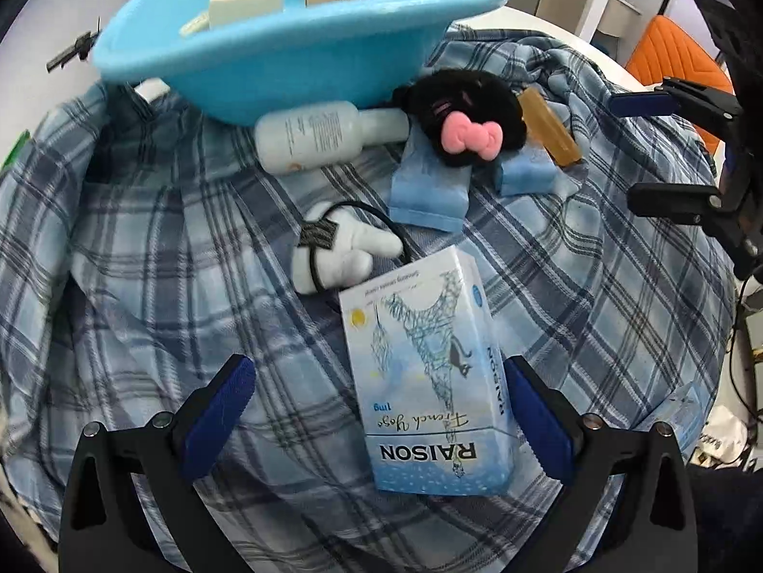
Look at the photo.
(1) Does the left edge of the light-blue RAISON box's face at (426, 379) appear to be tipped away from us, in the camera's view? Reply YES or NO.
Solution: YES
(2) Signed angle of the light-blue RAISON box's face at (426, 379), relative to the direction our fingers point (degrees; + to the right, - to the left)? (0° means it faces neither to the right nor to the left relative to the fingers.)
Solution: -38
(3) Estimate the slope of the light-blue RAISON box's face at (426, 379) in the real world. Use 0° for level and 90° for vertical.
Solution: 37°
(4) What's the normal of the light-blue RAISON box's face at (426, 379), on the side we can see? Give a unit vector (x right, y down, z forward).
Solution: [-0.55, -0.08, -0.83]
